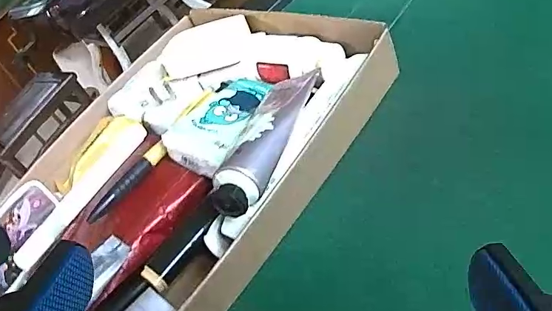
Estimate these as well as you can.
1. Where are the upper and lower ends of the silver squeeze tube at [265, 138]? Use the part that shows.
[307, 63] and [222, 214]
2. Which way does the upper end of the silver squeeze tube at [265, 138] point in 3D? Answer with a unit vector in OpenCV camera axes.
(0.34, -0.65, 0.68)
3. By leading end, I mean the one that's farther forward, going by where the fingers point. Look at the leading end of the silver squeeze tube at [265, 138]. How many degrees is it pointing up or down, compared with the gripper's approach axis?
Up by 24 degrees
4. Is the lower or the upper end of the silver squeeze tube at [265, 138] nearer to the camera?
Lower
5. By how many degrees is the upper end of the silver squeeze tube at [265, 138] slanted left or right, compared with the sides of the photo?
Right by 29 degrees
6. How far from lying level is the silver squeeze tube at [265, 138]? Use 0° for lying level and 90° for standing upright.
9 degrees
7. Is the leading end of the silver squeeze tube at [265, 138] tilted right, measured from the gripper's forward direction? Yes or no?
Yes
